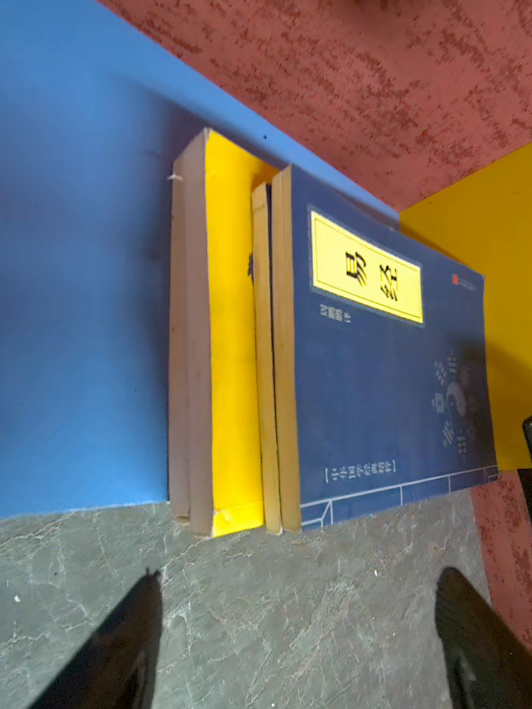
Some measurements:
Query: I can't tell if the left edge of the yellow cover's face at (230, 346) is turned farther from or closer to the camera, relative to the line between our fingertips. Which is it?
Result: Closer
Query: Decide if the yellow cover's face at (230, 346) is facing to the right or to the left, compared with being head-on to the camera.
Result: Right
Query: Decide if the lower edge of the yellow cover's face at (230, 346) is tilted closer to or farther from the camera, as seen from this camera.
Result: Closer
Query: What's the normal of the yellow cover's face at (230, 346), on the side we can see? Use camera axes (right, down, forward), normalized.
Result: x=0.74, y=-0.17, z=-0.65
